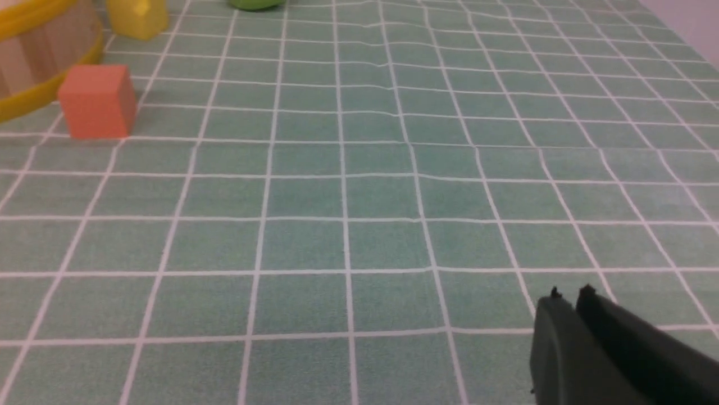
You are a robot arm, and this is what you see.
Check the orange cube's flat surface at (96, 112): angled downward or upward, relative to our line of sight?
Down.

